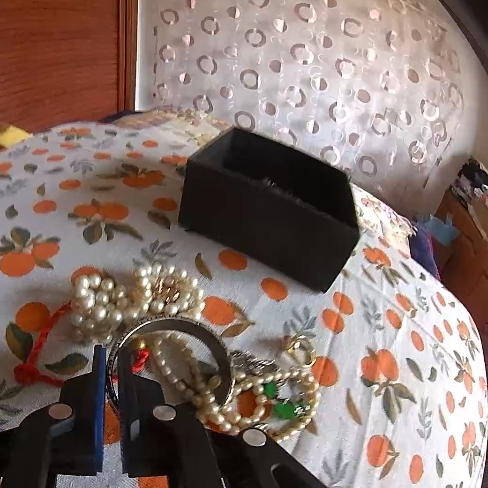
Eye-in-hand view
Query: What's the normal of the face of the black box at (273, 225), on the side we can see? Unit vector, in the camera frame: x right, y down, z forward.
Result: x=-0.28, y=0.52, z=-0.81
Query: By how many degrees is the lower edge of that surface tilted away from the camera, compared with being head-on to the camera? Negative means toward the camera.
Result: 29
